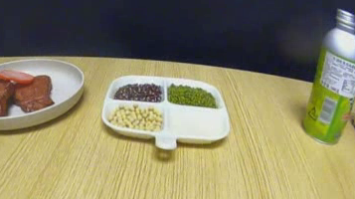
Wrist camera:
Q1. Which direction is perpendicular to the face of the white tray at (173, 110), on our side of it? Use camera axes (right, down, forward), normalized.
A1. [0.06, -0.88, -0.47]

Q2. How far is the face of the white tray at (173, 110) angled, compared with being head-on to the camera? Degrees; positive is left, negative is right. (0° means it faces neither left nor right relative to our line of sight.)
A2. -6

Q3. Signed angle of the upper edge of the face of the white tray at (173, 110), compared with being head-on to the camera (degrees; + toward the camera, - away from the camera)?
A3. -60

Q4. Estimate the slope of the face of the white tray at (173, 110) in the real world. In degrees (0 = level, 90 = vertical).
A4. 1°

